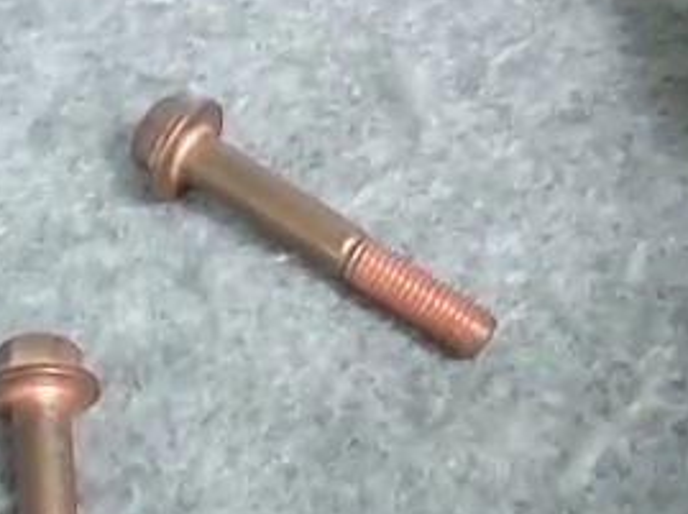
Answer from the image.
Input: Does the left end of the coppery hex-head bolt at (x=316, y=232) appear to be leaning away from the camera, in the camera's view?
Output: Yes
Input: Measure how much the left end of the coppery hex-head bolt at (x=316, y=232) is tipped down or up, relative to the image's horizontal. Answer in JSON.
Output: {"direction": "up", "degrees": 33}
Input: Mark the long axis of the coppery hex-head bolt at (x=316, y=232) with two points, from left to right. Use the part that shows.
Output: (x=142, y=119) and (x=487, y=341)
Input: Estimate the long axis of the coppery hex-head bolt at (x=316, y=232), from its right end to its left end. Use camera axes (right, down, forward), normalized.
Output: [-0.81, -0.52, 0.29]
